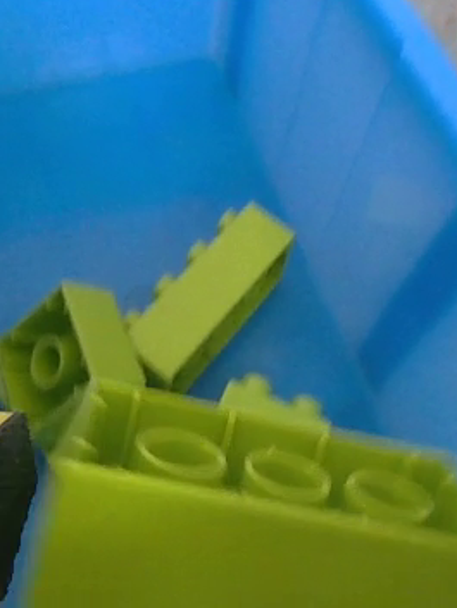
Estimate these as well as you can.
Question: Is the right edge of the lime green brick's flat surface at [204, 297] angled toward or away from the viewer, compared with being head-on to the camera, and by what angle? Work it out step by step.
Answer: Normal (right, down, forward): [0.09, -0.42, -0.91]
Result: 4 deg away.

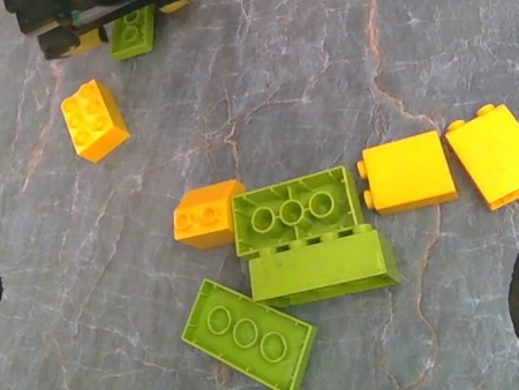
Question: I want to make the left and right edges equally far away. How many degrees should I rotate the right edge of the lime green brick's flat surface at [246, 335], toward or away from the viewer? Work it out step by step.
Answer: Normal (right, down, forward): [-0.41, -0.26, -0.87]
Result: Turn it 26 deg away from the viewer.

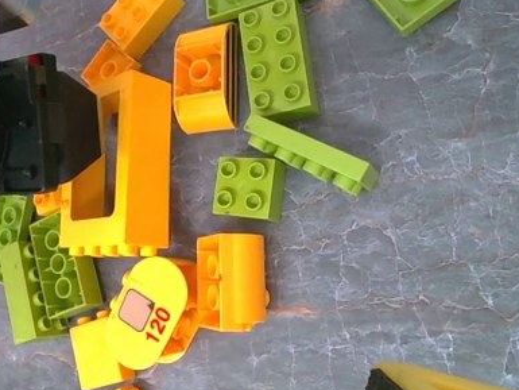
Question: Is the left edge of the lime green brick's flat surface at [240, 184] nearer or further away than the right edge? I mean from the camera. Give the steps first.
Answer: Normal (right, down, forward): [-0.33, -0.15, -0.93]
Result: Further away.

